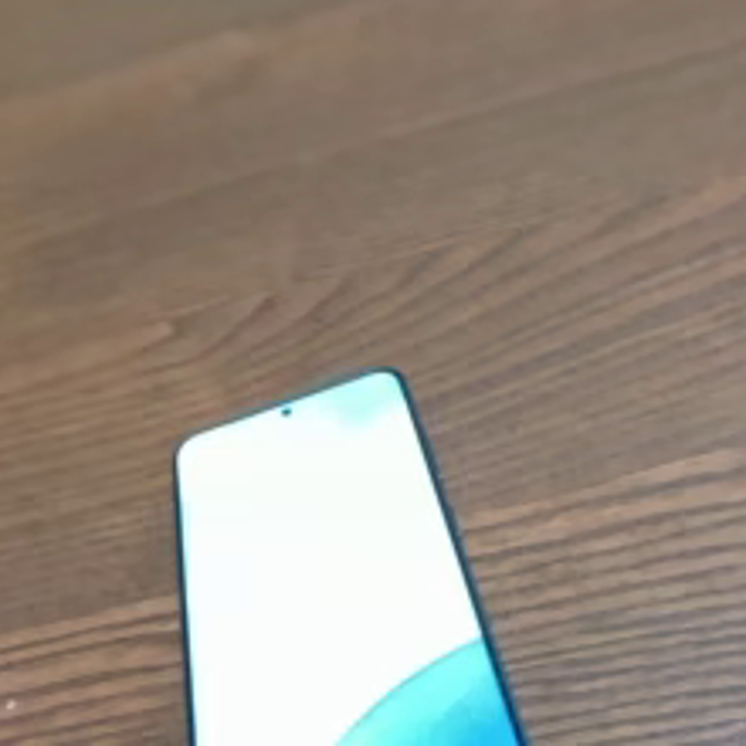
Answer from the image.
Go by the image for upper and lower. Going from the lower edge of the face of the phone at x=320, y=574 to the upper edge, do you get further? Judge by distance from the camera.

Yep.

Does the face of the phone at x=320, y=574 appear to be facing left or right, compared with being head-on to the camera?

Left.

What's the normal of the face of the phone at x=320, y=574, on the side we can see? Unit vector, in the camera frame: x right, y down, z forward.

[-0.27, -0.70, -0.66]

